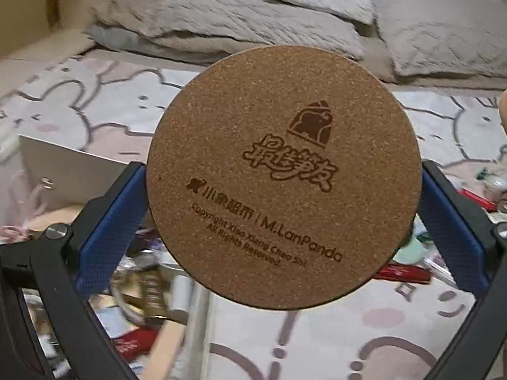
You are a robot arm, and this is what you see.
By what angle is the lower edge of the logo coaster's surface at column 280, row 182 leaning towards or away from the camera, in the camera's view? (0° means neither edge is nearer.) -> Towards the camera by 9°
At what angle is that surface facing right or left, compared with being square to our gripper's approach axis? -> Left by 8°
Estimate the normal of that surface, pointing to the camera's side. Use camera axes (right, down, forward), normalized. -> [-0.16, -0.14, -0.98]
